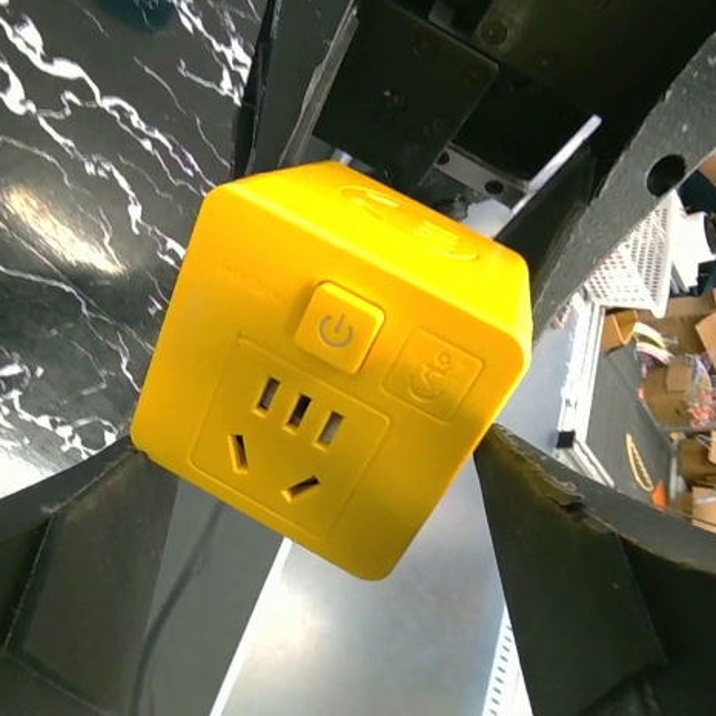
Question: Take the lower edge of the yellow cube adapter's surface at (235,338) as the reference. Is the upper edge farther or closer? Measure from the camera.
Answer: closer

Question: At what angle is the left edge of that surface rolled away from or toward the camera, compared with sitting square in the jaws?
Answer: 13 degrees away from the camera

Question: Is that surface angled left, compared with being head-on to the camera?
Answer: yes

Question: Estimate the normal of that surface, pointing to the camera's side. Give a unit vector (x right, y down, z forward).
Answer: (-0.20, 0.34, -0.92)

